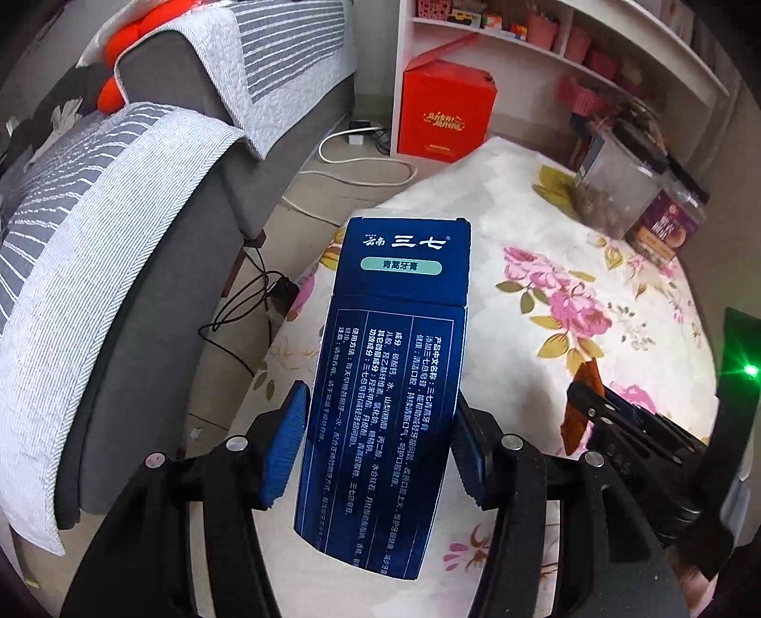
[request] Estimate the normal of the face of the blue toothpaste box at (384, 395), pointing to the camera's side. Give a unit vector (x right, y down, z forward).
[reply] x=-0.24, y=-0.27, z=-0.93
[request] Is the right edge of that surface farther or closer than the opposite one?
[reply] Closer
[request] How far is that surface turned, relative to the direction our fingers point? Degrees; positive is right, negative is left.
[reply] -18
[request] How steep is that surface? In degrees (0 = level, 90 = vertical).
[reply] 22 deg
